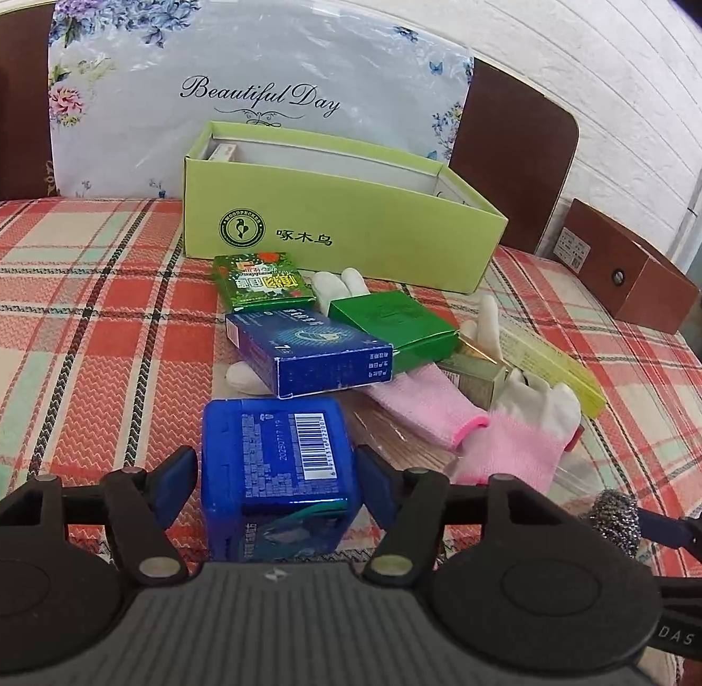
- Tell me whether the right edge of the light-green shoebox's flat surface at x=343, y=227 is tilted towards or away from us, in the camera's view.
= away
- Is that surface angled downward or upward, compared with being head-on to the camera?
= down
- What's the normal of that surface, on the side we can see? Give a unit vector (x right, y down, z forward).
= [0.16, 0.70, -0.69]
